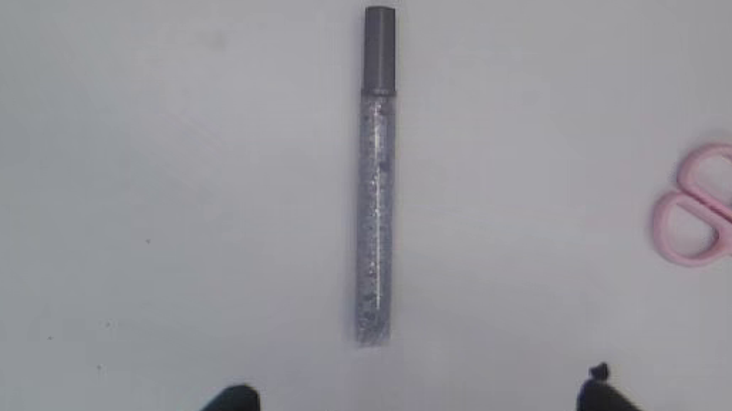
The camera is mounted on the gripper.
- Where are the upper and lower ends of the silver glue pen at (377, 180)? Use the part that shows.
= (381, 6) and (372, 345)
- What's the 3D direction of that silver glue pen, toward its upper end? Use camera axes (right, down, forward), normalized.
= x=0.03, y=-1.00, z=-0.04
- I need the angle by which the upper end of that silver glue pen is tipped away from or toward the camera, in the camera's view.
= 0°
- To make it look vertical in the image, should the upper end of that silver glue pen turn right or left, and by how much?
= turn it 2° left
